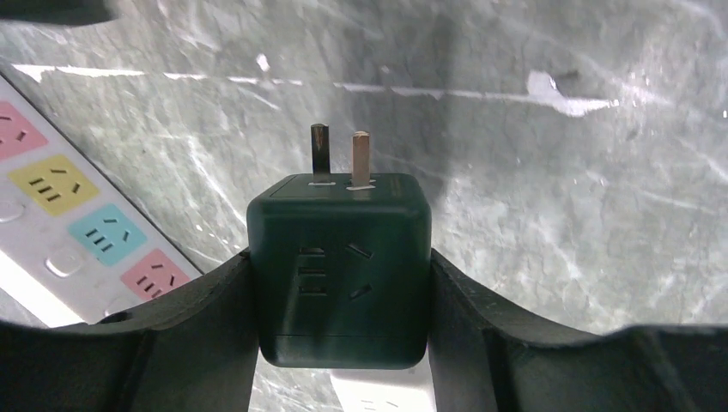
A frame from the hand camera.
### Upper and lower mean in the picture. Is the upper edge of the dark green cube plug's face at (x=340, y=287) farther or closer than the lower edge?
closer

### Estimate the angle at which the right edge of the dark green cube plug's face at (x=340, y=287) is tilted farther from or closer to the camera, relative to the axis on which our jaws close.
closer to the camera by 3°

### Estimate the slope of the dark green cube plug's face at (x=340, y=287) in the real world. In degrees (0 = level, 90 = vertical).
23°

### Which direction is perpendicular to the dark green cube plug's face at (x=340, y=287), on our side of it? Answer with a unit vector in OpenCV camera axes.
(-0.05, 0.21, -0.98)

